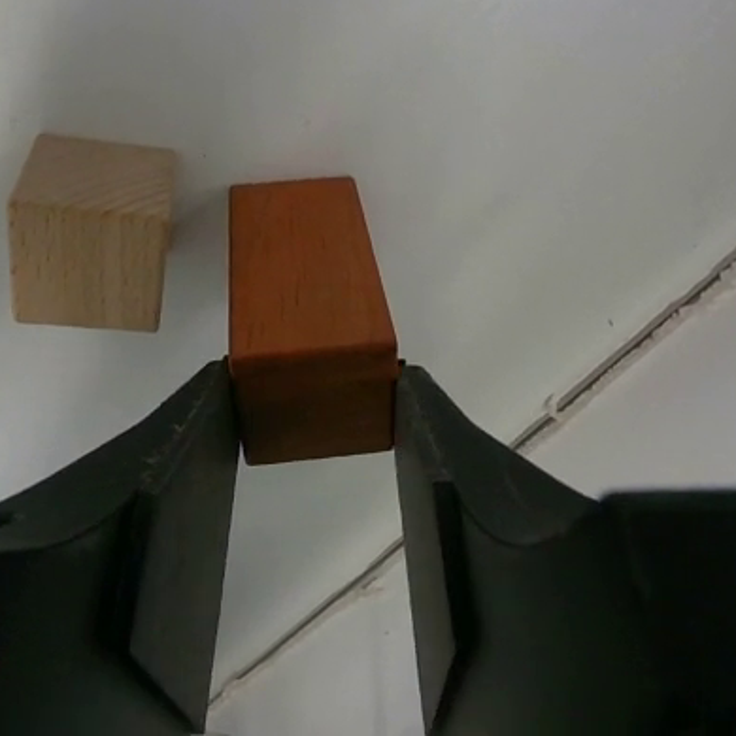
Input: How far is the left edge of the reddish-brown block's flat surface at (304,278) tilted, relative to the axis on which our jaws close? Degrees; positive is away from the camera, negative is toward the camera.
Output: 1
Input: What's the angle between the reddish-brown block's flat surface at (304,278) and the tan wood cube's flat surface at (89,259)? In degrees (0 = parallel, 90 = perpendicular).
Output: 87°
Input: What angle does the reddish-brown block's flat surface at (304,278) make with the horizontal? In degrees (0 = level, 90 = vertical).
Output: 87°
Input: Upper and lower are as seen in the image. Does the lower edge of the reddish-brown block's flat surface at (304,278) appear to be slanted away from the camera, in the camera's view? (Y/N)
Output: N
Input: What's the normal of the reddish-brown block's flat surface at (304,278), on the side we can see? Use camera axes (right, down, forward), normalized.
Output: (-0.01, -0.69, -0.72)
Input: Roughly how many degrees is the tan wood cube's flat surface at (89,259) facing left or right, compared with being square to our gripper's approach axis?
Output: 7° right
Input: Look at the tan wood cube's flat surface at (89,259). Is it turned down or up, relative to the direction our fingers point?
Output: up
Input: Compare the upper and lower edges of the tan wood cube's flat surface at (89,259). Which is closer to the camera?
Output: the upper edge
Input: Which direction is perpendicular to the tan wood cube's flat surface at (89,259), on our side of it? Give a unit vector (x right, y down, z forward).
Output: (0.14, 0.67, -0.73)
